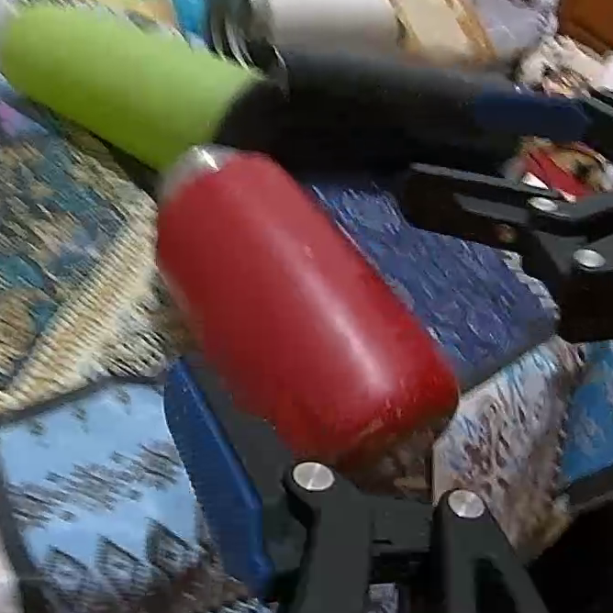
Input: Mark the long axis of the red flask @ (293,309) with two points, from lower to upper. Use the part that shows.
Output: (396,463) and (178,161)
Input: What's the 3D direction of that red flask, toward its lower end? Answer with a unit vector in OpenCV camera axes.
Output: (0.54, 0.69, -0.48)
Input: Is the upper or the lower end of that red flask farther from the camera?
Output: The upper end
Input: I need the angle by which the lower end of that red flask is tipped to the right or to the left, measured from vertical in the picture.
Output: To the right by 36°
